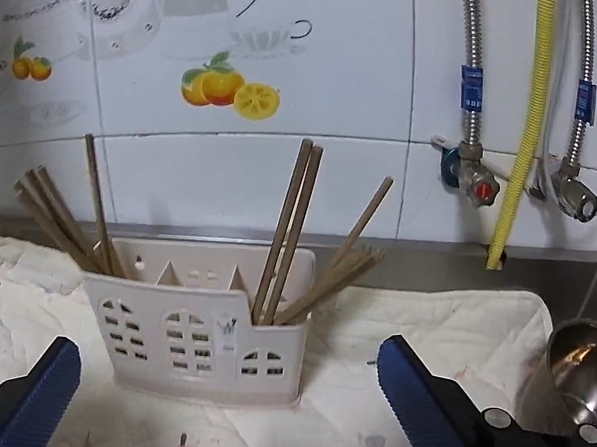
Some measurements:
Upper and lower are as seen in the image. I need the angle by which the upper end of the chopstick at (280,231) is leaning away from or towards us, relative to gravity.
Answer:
towards by 2°
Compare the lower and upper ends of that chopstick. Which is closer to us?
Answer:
upper
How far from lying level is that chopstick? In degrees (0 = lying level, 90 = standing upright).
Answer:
76°
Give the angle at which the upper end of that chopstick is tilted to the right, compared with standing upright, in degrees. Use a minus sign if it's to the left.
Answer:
14
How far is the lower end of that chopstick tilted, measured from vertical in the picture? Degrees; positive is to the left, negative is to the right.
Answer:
17
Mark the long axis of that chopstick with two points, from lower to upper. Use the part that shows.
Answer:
(251,323) and (308,138)
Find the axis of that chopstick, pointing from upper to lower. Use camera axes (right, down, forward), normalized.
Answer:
x=-0.28, y=0.86, z=0.43
